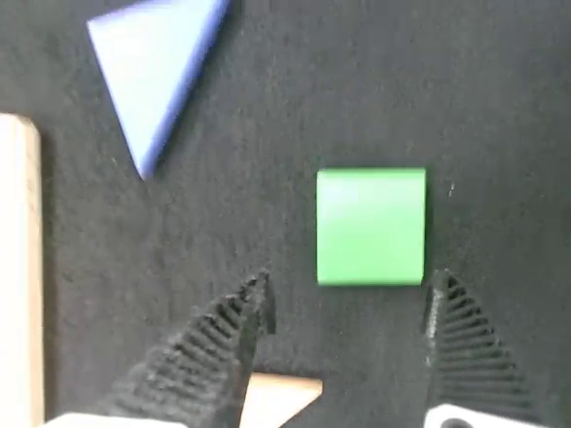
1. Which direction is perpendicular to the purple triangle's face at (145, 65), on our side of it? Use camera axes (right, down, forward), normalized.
x=-0.02, y=0.06, z=-1.00
